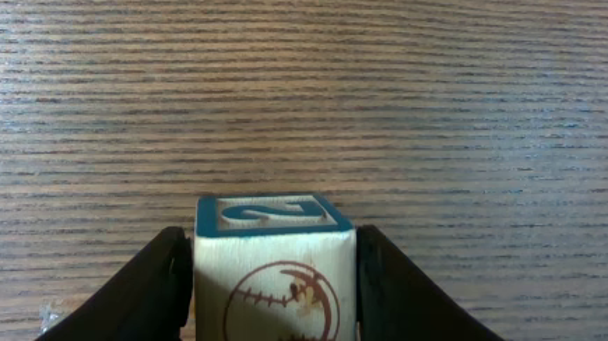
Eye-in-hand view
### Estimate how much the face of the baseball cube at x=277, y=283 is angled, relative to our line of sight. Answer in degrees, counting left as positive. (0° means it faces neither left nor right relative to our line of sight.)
-7

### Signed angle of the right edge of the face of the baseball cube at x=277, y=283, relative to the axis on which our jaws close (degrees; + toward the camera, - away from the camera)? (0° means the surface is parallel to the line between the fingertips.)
-6

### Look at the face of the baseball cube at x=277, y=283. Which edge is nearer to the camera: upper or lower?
upper

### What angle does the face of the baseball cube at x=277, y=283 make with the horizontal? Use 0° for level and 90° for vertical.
3°

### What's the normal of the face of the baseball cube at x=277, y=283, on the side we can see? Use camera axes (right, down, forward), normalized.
(0.16, 0.13, -0.98)

